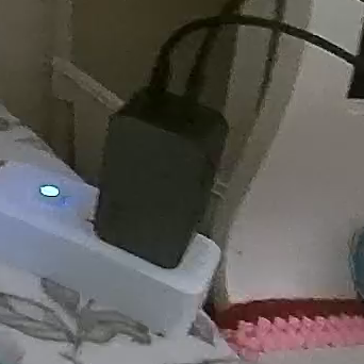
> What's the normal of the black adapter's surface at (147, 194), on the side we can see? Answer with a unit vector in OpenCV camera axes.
(-0.26, 0.46, -0.85)
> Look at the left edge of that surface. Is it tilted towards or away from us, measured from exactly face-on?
away
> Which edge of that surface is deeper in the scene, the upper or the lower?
lower
